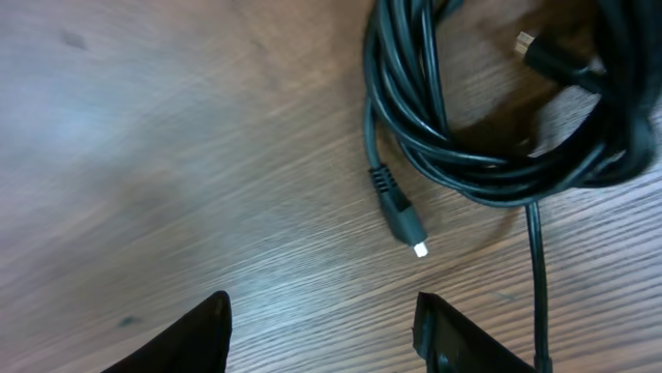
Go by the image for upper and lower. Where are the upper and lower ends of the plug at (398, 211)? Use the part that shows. (375, 167) and (423, 256)
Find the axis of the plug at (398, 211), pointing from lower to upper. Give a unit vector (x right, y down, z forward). x=-0.48, y=-0.87, z=-0.08
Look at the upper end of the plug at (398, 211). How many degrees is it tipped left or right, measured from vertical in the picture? 28 deg left.
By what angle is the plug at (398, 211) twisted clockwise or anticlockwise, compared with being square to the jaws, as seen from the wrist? 31 deg anticlockwise.
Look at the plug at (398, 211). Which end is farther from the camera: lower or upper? Lower.
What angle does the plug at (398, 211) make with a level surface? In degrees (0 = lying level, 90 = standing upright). 14 deg.
